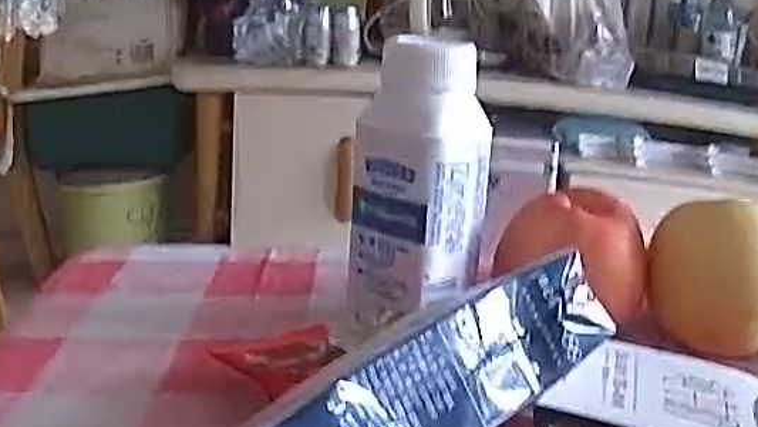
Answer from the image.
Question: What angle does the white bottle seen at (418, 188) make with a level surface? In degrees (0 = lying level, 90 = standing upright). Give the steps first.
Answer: Ends: upper (441, 36); lower (395, 341)
Axis, lower to upper (right, down, forward): (0.14, -0.97, -0.22)
Up: (0.04, -0.96, -0.27)
Result: 84 deg

